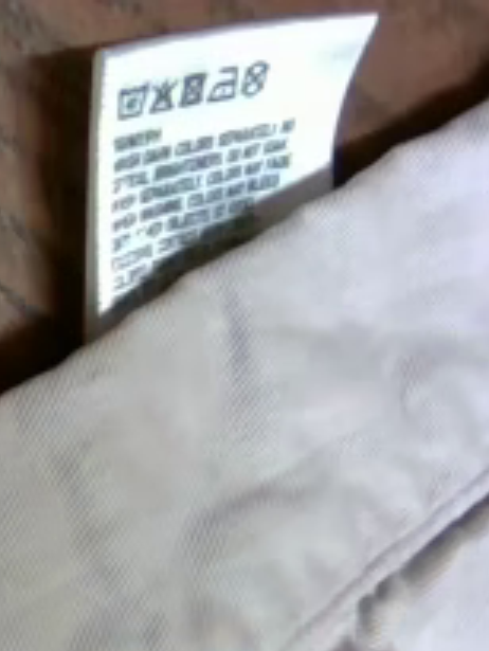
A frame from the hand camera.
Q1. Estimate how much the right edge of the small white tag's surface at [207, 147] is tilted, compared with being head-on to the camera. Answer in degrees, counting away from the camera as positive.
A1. 46

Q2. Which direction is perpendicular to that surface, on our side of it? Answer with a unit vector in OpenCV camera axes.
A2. [0.74, 0.10, -0.67]

